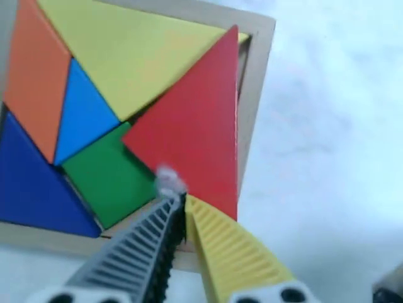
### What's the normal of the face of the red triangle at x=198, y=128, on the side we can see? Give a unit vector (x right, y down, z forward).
(0.00, 0.01, -1.00)

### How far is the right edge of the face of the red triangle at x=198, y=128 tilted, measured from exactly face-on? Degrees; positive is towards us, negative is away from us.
0

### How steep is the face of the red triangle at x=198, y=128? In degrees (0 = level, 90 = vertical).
6°

